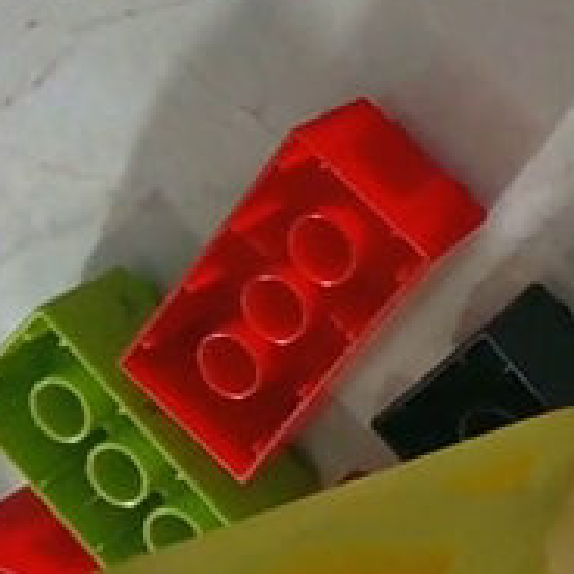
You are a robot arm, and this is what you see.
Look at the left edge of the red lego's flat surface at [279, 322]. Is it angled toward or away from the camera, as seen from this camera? Away from the camera.
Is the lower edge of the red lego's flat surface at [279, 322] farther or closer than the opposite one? Farther.
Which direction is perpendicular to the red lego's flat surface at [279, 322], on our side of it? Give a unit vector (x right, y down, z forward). (-0.55, 0.38, -0.74)
